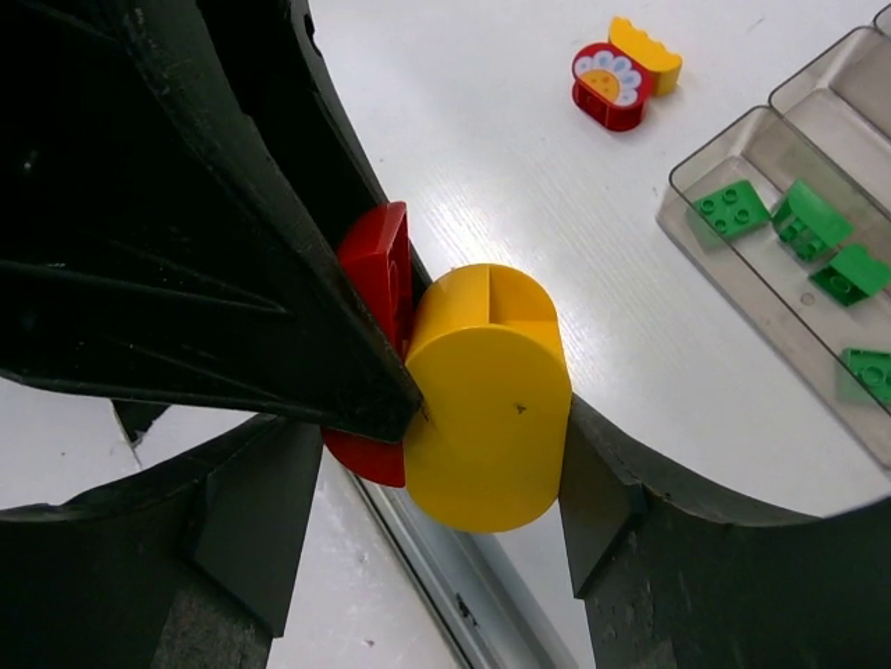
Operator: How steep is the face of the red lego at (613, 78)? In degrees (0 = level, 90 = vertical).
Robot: 1°
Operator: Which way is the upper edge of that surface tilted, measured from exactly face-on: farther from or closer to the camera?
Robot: Farther
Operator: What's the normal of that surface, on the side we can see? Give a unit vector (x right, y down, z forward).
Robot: (-0.22, -0.17, -0.96)
